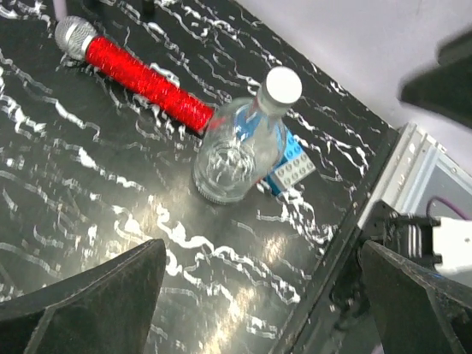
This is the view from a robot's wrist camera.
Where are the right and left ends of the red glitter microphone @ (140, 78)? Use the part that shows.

(208, 121) and (57, 25)

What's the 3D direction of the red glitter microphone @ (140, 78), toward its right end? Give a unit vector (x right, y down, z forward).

[0.85, 0.52, 0.09]

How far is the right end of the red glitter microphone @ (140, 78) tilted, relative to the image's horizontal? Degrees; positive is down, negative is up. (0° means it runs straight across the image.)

33

